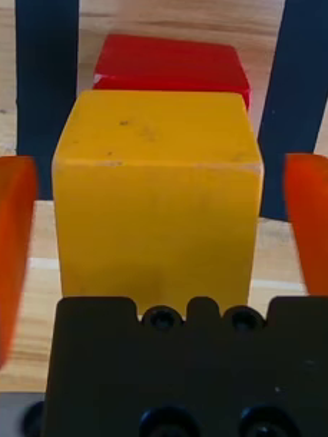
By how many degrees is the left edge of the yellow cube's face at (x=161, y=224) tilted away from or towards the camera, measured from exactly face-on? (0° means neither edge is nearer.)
towards by 1°
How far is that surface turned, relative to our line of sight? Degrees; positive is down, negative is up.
36
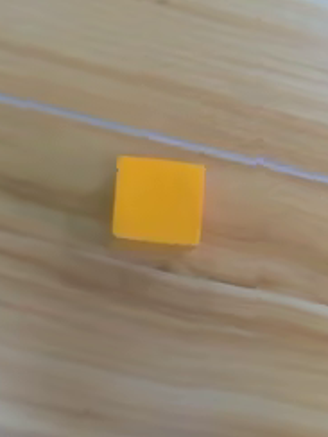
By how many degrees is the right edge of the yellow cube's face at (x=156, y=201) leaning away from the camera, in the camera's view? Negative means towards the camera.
8
